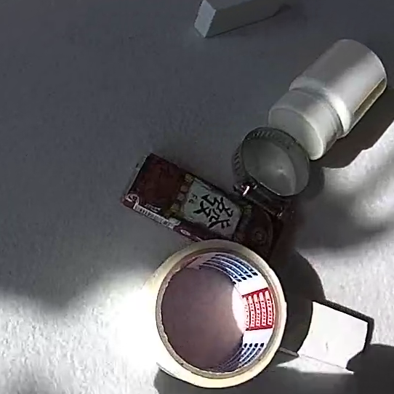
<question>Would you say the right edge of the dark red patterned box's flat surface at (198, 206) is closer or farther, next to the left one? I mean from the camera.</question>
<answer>farther</answer>
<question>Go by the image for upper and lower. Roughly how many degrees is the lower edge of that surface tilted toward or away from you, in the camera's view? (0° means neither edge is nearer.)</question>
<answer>17° toward</answer>
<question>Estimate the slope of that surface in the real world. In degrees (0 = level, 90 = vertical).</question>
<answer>1°</answer>
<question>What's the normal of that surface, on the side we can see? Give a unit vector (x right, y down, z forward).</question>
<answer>[0.25, -0.30, -0.92]</answer>
